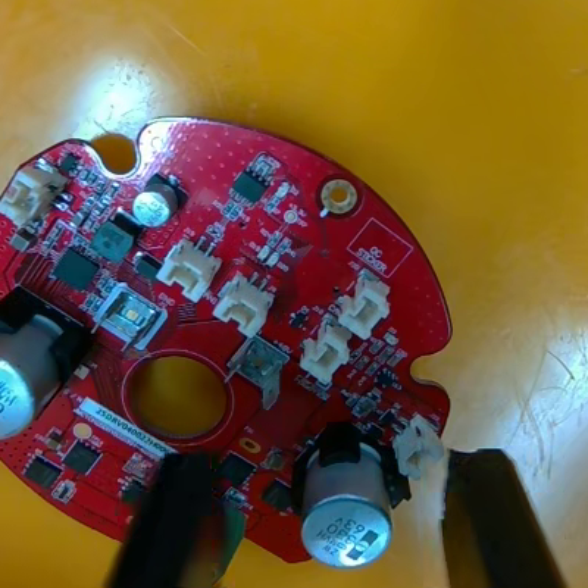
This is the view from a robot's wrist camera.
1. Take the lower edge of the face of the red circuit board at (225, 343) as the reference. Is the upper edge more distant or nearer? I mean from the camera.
nearer
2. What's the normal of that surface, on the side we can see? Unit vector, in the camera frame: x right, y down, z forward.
[-0.06, 0.42, -0.91]
